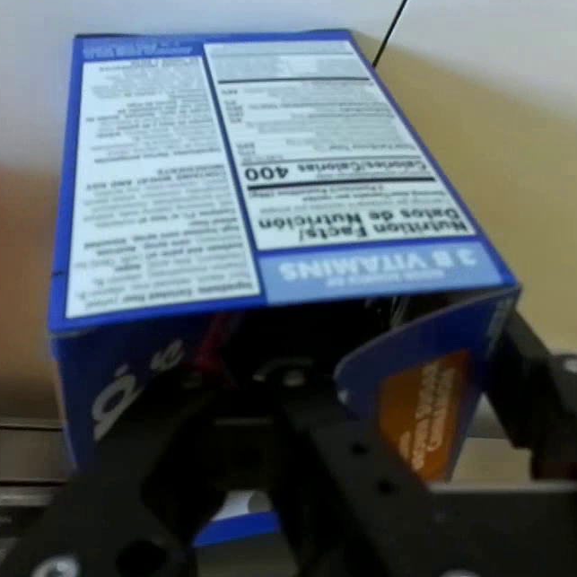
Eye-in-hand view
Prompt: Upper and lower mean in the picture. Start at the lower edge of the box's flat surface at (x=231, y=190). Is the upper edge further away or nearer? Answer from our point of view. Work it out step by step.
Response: Normal (right, down, forward): [0.02, -0.75, -0.66]
Result: further away

